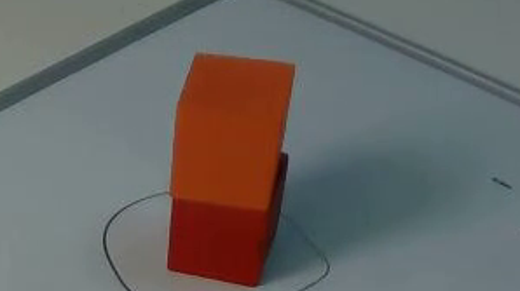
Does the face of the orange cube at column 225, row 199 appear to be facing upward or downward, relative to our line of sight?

downward

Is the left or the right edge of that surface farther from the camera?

the left edge

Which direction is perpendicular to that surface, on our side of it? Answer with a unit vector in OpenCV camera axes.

(-0.17, 0.56, -0.81)

